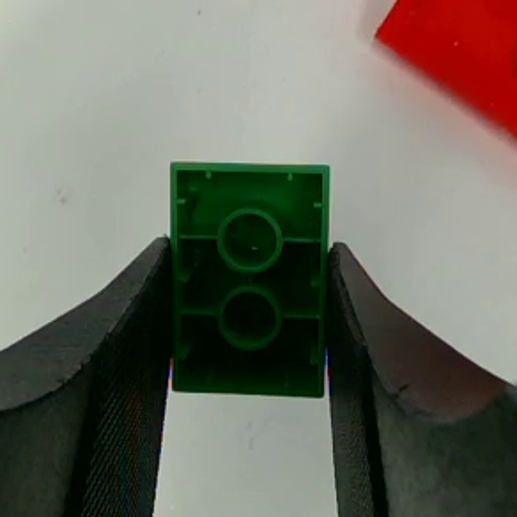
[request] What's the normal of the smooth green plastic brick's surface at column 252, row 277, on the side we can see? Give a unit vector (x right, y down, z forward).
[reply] [-0.11, 0.18, -0.98]
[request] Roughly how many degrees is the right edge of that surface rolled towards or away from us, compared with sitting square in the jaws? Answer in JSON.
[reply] {"direction": "towards", "degrees": 4}
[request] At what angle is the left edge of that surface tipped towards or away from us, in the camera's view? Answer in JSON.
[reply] {"direction": "away", "degrees": 7}
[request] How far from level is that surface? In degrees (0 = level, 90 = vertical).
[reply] 27 degrees.
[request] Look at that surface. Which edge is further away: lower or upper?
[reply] Lower.
